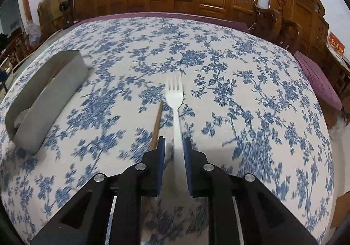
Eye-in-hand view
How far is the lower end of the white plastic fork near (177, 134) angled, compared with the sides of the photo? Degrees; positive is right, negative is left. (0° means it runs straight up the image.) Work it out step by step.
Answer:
Ends: lower (181, 192); upper (172, 75)
Result: 4
